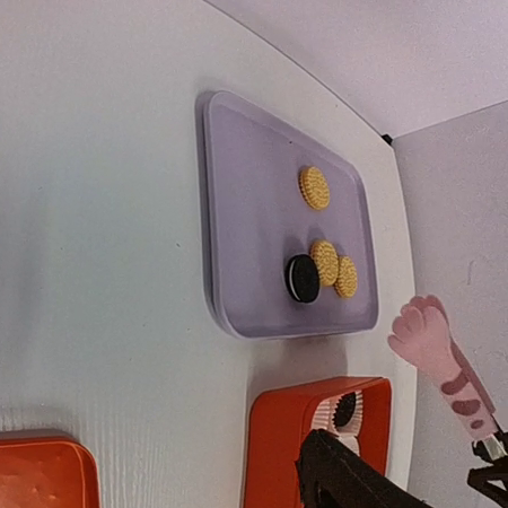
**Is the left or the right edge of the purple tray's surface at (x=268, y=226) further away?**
The right edge

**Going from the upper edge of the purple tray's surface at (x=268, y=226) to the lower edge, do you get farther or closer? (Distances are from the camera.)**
Closer

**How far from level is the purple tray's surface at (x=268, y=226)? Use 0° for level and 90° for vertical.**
0 deg

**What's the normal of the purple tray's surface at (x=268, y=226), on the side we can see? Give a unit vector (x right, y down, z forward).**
(0.76, -0.17, -0.63)

